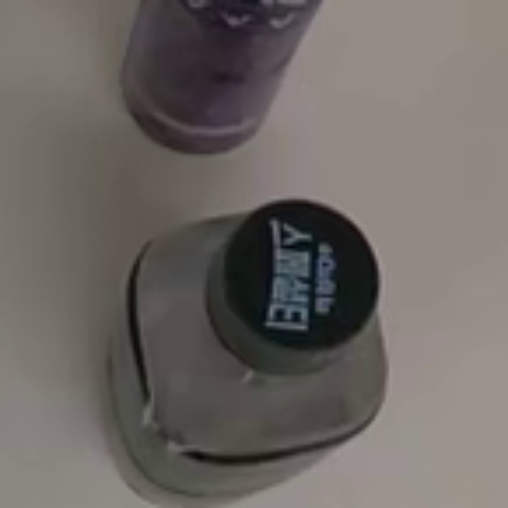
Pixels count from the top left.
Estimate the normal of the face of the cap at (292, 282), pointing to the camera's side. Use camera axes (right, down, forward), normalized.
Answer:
[0.17, -0.32, -0.93]
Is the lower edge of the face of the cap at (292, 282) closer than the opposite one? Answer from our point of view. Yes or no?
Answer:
yes
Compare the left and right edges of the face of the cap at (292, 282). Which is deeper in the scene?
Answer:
right
